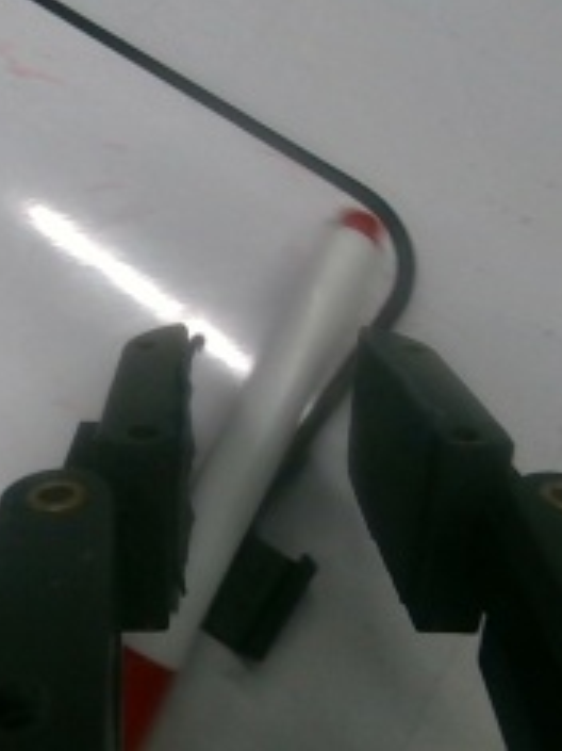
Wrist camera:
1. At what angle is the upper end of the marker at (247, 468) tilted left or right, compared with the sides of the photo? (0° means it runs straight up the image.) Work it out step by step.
Ends: upper (366, 213); lower (117, 744)
Result: Right by 25 degrees.
